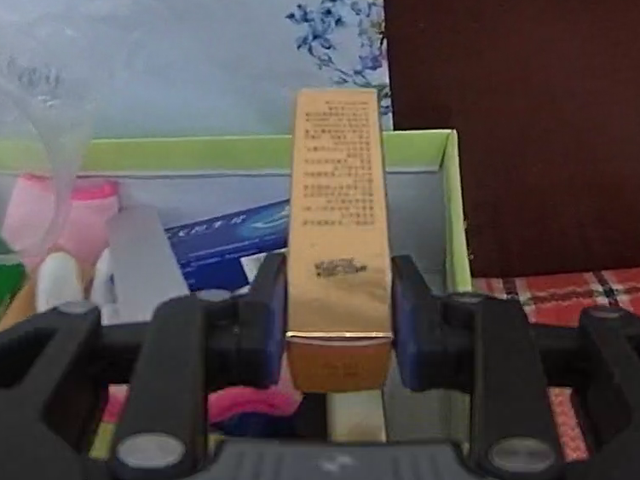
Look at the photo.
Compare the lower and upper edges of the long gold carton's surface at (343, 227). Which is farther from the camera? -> Upper
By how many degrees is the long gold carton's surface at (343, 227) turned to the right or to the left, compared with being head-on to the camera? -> 2 degrees left
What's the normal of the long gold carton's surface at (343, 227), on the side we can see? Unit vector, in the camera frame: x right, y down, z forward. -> [-0.06, -0.56, -0.83]
